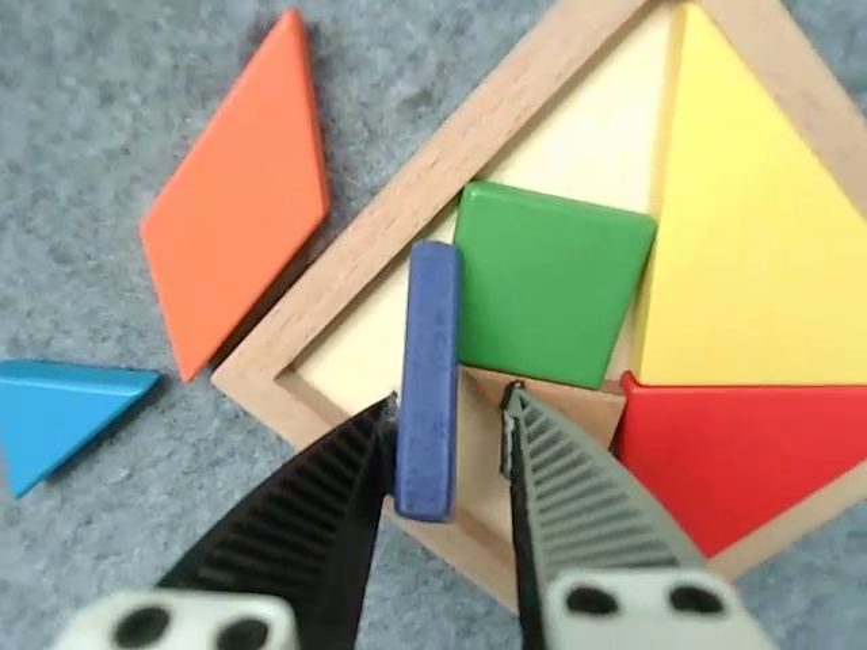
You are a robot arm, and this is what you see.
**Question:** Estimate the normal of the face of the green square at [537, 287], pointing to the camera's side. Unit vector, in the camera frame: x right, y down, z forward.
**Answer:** [-0.03, 0.39, -0.92]

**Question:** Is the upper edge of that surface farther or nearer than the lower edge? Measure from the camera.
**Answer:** nearer

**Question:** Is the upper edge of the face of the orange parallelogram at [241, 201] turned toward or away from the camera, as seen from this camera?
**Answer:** toward

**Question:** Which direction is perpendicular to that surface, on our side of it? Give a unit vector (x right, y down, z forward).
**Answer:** [-0.03, 0.39, -0.92]

